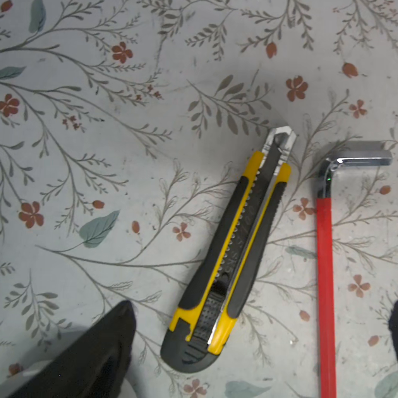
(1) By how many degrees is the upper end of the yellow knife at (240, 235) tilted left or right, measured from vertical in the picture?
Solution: 22° right.
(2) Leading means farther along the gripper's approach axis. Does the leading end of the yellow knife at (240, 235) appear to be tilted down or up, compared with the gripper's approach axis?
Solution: Up.
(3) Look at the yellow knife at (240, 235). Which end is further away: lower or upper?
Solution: The lower end.
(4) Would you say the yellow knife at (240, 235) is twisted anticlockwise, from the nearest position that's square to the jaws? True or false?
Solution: False.
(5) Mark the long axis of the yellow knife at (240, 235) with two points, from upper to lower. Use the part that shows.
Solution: (285, 125) and (184, 375)
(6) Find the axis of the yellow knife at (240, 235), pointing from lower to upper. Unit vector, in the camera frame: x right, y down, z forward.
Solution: (0.39, -0.91, -0.15)
